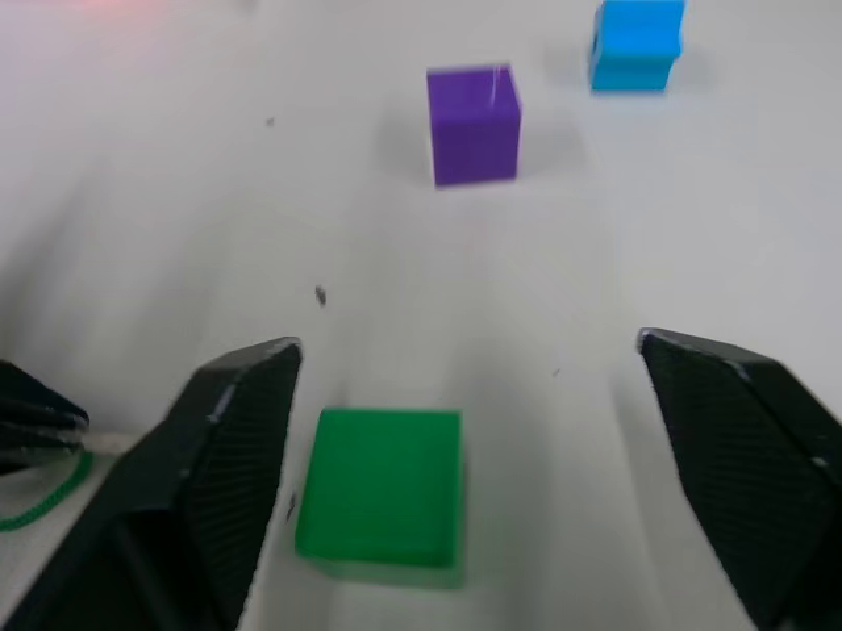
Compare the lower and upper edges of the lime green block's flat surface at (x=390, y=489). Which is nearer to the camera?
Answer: The lower edge.
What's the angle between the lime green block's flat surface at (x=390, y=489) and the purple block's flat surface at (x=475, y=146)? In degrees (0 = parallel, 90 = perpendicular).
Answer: 90°.
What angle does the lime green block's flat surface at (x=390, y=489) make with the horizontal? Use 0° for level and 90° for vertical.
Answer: 3°.
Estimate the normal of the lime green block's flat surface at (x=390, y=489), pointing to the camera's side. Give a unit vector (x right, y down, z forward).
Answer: (-0.05, -0.58, -0.81)
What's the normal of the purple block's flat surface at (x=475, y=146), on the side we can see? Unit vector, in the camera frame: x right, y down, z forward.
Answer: (0.00, 0.82, -0.58)
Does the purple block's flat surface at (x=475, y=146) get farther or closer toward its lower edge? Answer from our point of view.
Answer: Farther.
